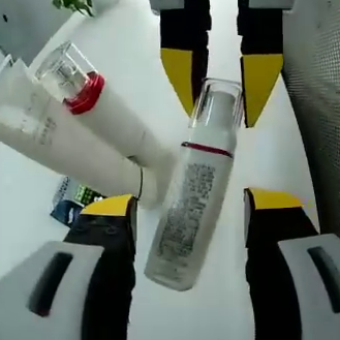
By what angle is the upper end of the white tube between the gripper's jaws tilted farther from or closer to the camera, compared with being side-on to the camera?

farther by 3°

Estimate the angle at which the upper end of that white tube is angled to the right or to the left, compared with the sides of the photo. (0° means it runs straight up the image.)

right by 16°

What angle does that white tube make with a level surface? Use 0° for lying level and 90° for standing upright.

9°

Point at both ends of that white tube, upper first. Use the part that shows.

(226,80) and (166,287)

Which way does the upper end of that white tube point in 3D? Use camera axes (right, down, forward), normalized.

(0.30, -0.95, 0.07)

